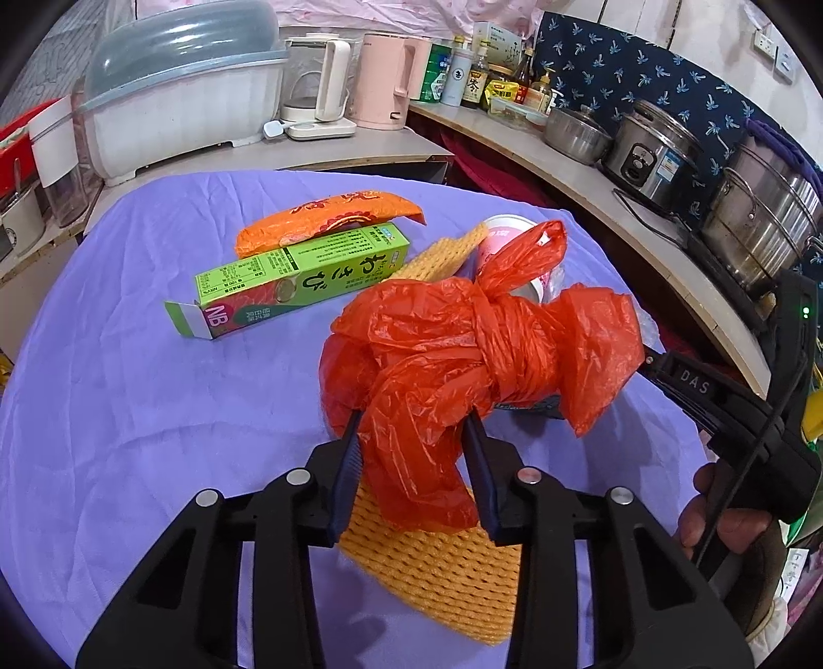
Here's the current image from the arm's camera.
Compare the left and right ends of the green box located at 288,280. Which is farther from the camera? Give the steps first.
Ends: left 171,325; right 409,244
Axis, right to left (right, down, forward): x=-0.79, y=0.36, z=-0.49
Result: right
